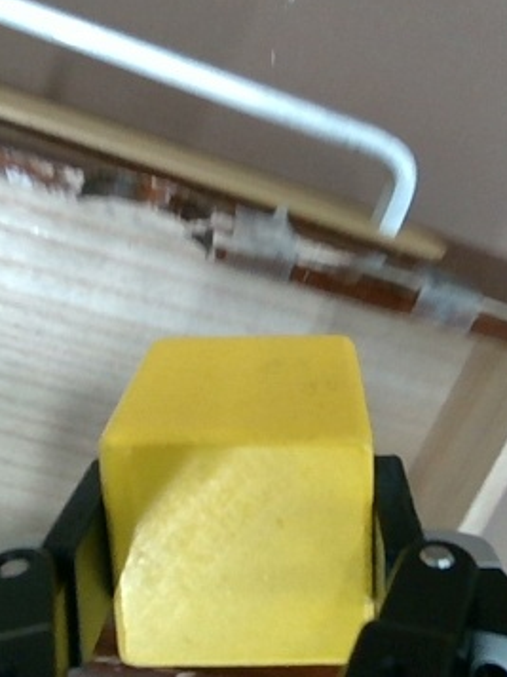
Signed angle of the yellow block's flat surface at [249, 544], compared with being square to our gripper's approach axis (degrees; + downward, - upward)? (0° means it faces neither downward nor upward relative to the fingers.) 3
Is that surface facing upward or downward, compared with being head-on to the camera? Downward
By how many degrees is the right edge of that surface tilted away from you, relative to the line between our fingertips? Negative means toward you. -2
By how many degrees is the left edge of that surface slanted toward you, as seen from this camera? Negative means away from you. -5
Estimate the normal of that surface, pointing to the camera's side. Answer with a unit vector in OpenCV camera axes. (-0.08, 0.31, -0.95)
